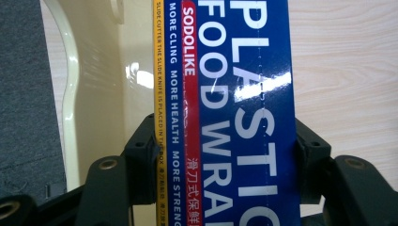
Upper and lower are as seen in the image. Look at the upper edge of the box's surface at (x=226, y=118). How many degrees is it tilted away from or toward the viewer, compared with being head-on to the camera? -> 3° away from the viewer
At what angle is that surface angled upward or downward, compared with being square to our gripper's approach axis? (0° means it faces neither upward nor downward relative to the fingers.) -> 21° upward
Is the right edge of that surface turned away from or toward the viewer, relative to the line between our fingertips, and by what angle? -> 2° away from the viewer
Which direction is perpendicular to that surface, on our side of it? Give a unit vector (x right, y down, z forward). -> x=0.03, y=-0.07, z=-1.00
